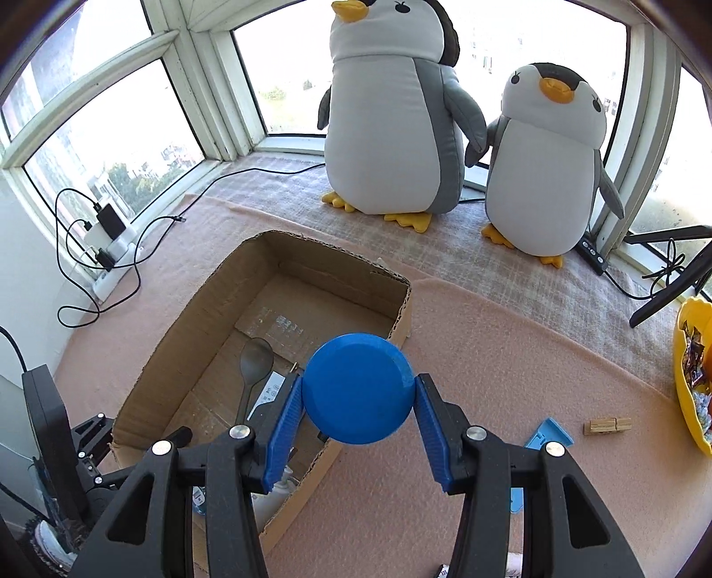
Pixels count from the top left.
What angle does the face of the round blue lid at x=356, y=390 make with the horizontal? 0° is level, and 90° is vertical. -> 24°.
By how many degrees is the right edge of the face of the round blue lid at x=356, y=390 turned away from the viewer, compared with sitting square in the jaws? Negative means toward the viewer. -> -3
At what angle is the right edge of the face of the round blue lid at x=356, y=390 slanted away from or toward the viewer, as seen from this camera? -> Toward by 3°.
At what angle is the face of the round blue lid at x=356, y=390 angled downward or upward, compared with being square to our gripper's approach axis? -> Up by 23°.
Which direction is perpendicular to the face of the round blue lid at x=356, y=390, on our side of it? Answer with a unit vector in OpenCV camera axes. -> (-0.05, -0.22, -0.97)
